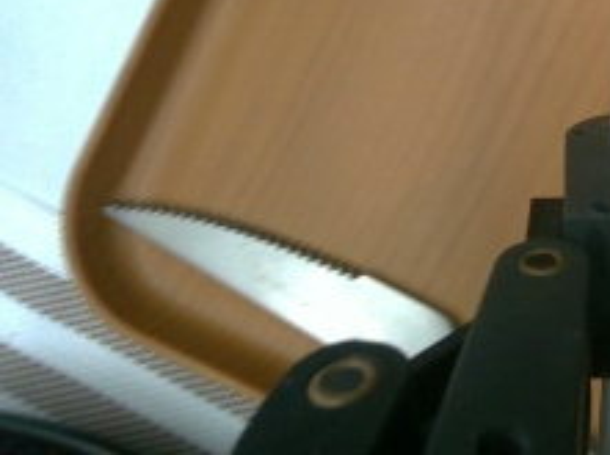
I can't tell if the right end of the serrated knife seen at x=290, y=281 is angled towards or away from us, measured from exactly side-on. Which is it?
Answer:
towards us
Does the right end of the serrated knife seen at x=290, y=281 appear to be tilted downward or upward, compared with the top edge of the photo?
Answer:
downward
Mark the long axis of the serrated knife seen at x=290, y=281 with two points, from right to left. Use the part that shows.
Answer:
x=445, y=344 and x=109, y=207
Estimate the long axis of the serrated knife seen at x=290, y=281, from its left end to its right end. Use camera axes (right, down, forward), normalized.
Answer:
[0.84, 0.39, -0.37]
